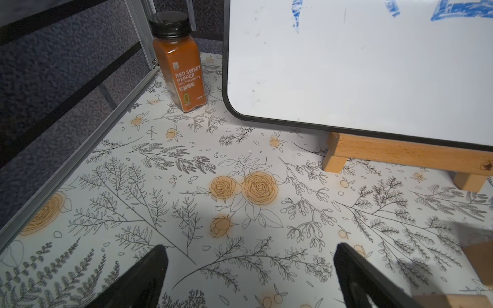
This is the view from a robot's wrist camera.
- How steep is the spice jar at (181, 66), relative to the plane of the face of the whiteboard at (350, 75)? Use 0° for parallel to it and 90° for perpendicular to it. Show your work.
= Ends: lower (192, 110); upper (166, 11)
Axis, upper to lower (right, down, forward): (0.00, 0.65, 0.76)
Other normal: (-0.10, 0.45, -0.89)
Result: 23°
